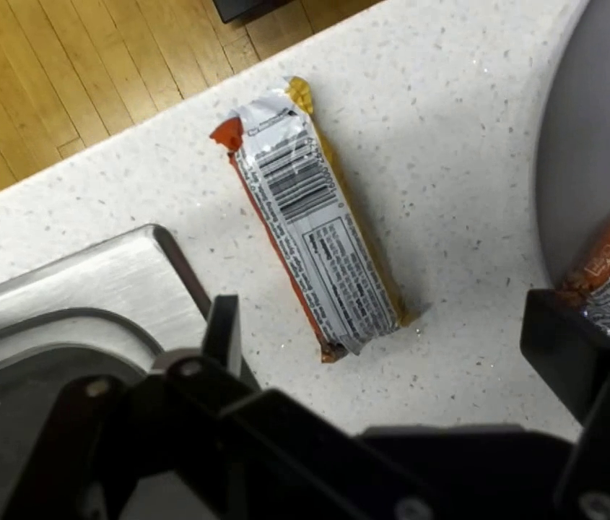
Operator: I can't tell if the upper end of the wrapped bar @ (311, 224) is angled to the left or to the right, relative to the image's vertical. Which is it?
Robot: left
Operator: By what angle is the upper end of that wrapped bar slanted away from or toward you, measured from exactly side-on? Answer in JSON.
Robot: {"direction": "toward", "degrees": 9}
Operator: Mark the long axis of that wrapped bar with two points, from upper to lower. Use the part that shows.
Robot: (252, 97) and (369, 348)
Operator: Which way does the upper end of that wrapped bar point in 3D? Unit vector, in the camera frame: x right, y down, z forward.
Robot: x=-0.42, y=-0.89, z=-0.20
